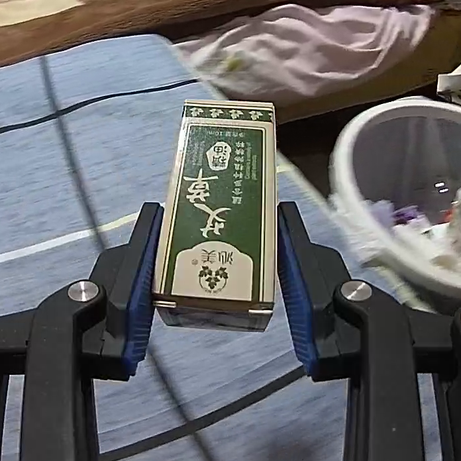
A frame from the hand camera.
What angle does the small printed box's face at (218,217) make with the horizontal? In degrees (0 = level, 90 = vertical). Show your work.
Normal (right, down, forward): [-0.02, -0.48, -0.88]
Up: [0.04, -0.62, -0.78]
Result: 10°
